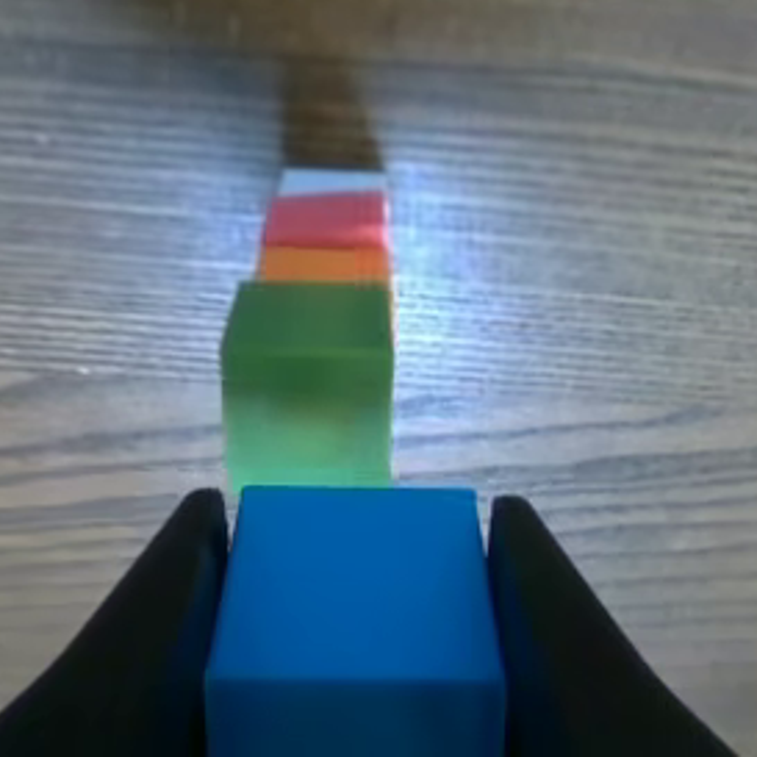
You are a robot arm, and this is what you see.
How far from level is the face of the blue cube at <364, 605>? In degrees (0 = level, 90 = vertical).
81 degrees.

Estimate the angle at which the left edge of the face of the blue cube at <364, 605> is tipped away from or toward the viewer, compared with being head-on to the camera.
2 degrees toward.

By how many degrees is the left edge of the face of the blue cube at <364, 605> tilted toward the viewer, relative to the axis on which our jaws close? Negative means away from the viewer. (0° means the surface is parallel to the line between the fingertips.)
0

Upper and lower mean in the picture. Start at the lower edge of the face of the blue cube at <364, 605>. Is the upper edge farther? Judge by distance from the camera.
Yep.

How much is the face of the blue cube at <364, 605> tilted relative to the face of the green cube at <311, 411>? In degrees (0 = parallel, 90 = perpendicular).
78 degrees.

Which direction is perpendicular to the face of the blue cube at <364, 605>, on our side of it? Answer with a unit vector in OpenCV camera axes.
(0.03, -0.82, -0.58)

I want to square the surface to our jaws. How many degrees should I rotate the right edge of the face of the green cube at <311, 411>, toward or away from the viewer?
0 degrees.

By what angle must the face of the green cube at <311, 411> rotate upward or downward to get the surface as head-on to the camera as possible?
Turn it 25 degrees up.

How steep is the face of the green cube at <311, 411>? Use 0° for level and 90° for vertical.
4 degrees.

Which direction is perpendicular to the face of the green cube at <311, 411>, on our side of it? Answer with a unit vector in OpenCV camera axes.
(0.02, 0.39, -0.92)

